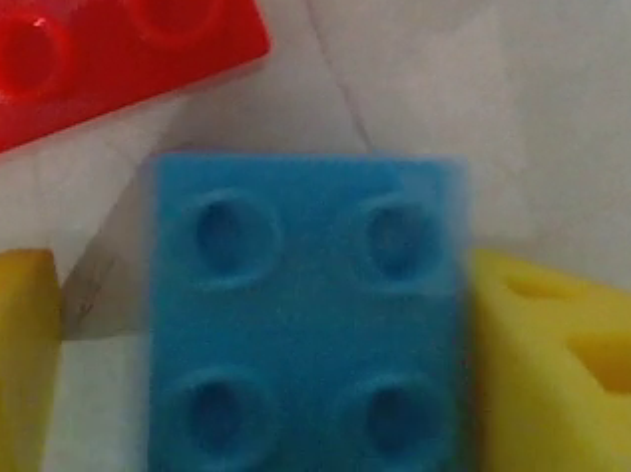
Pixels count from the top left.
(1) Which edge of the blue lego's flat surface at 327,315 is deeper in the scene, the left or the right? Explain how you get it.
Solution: Normal (right, down, forward): [0.15, 0.16, -0.98]
Result: right
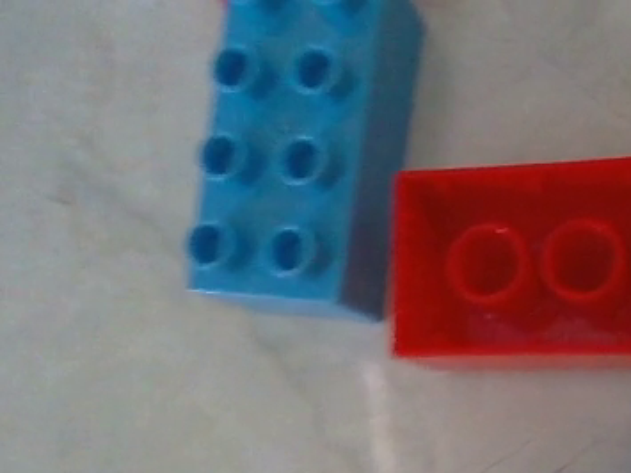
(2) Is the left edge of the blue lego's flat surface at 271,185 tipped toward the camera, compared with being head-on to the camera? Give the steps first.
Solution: Normal (right, down, forward): [-0.44, -0.28, -0.85]
Result: no
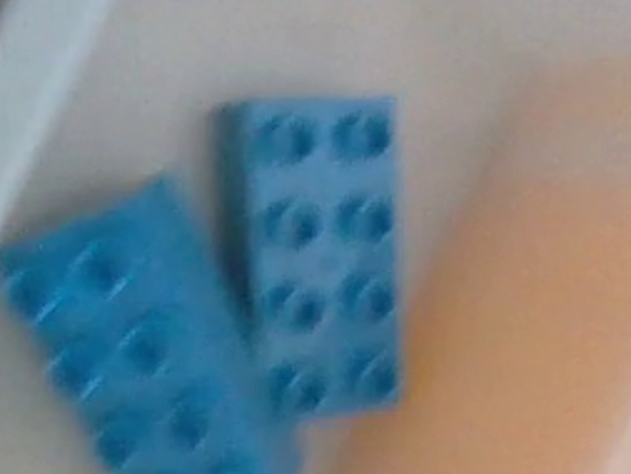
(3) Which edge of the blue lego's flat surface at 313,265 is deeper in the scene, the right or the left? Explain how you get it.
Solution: Normal (right, down, forward): [0.39, 0.06, -0.92]
Result: right
